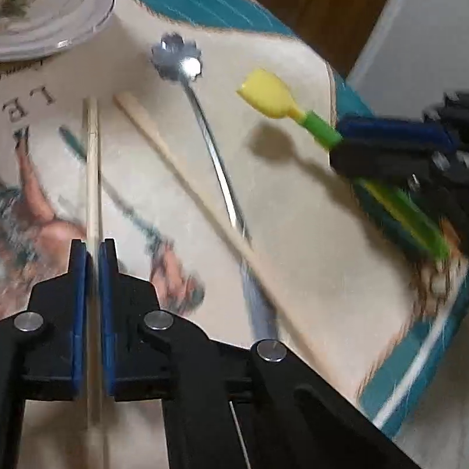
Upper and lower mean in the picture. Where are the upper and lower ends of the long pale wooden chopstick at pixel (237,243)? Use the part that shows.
(117,94) and (342,397)
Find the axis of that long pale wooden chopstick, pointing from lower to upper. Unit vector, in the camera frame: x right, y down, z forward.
(-0.61, -0.78, 0.12)
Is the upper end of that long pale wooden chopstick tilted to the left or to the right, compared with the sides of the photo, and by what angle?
37° to the left.
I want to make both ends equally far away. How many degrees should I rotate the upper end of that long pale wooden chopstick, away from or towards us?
Turn it 7° towards us.
